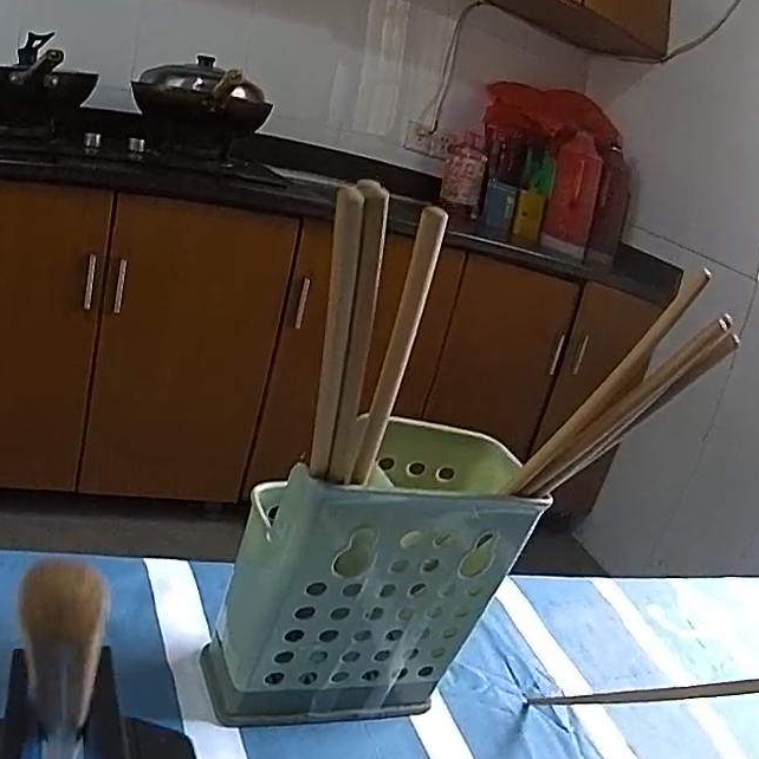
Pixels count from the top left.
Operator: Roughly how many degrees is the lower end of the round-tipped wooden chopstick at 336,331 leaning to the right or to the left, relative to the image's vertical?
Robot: 7 degrees left
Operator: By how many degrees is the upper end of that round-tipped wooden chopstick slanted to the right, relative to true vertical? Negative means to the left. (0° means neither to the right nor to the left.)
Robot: -6
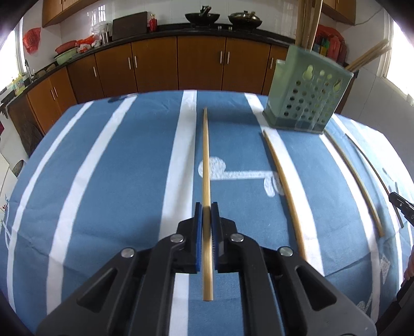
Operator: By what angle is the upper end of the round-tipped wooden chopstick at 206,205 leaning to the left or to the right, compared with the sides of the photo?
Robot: 1 degree left
